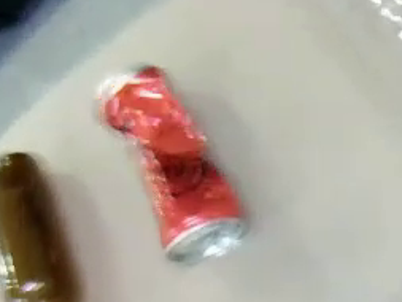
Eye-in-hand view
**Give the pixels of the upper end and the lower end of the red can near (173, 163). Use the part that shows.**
(129, 68) and (220, 257)

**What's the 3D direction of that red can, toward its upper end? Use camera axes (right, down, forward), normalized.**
(-0.41, -0.79, 0.46)

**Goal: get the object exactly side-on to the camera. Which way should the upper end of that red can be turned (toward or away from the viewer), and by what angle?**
Turn it 29 degrees toward the viewer.

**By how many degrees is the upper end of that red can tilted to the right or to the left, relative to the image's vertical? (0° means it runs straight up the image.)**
26 degrees left.

